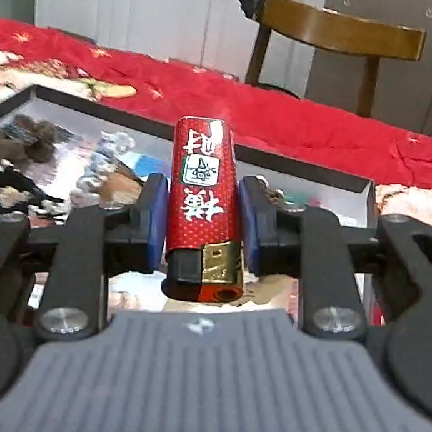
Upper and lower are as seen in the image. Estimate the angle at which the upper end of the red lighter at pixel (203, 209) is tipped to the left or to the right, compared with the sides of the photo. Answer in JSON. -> {"direction": "left", "degrees": 2}
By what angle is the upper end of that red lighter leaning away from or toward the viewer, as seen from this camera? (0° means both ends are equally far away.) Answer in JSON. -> {"direction": "away", "degrees": 42}
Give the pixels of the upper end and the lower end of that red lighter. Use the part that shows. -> (200, 116) and (206, 302)
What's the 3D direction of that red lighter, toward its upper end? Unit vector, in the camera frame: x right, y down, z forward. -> (-0.04, -0.78, 0.63)
